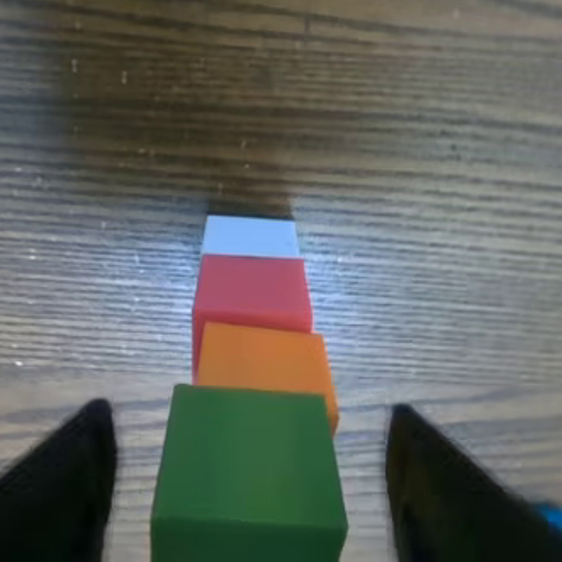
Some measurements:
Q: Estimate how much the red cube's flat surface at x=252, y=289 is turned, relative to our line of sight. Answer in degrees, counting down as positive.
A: -58
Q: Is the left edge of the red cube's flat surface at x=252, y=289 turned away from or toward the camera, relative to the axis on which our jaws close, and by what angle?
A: 1 degree toward
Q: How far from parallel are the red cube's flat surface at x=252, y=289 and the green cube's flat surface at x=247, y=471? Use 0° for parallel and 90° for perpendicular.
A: 4 degrees
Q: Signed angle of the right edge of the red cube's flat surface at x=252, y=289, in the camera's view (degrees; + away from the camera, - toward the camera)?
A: 5
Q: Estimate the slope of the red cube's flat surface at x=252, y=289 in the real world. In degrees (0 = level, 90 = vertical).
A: 87 degrees
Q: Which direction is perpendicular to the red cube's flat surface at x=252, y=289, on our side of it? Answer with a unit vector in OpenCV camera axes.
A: x=0.07, y=-0.86, z=-0.51
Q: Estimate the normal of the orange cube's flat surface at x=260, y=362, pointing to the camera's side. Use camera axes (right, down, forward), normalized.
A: x=0.06, y=-0.86, z=-0.51
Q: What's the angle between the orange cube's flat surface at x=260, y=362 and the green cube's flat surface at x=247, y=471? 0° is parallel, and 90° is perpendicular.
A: 4 degrees
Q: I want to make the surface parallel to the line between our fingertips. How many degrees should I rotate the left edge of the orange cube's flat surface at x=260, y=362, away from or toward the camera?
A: Turn it 1 degree away from the camera
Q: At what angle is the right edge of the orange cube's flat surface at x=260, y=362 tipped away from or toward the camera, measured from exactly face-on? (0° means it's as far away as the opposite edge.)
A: 4 degrees away
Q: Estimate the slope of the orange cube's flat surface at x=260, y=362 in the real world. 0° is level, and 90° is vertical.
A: 87 degrees
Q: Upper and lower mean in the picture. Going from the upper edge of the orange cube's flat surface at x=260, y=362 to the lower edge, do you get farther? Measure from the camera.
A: No
